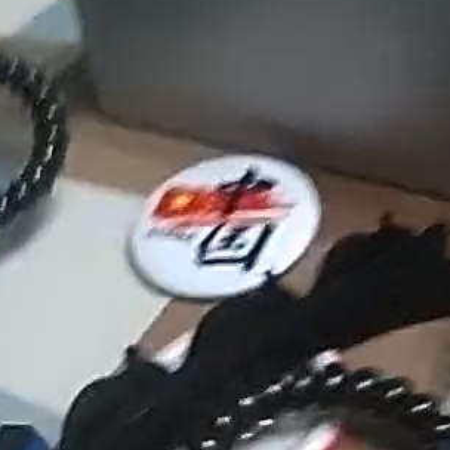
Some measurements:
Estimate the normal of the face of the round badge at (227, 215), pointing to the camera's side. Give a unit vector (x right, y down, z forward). [-0.21, -0.68, -0.70]
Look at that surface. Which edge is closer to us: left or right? Right.
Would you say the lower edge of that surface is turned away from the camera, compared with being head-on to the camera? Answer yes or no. No.
